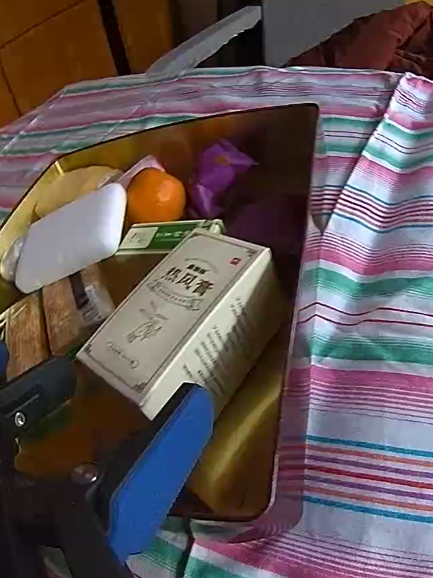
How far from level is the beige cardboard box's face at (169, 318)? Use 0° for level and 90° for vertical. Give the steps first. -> Normal (right, down, forward): x=-0.29, y=-0.67, z=-0.68
Up: x=-0.30, y=-0.63, z=-0.72
Result: 4°
